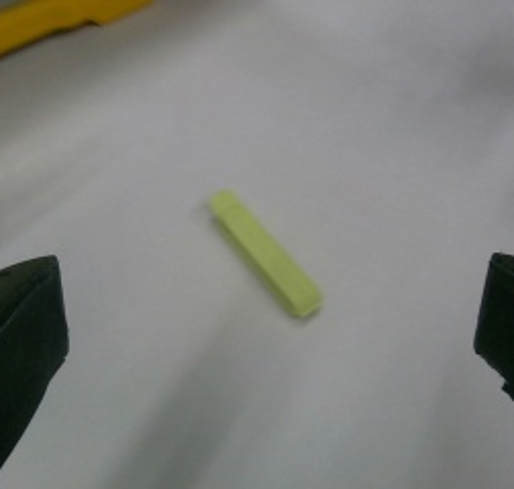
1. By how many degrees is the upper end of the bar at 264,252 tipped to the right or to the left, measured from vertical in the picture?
39° left
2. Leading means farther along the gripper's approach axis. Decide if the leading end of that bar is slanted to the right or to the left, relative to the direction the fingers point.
left
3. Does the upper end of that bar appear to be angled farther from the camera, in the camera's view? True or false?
true
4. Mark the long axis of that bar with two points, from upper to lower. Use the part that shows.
215,193 and 314,313
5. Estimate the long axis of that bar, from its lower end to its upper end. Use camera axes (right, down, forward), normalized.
x=-0.58, y=-0.72, z=0.39
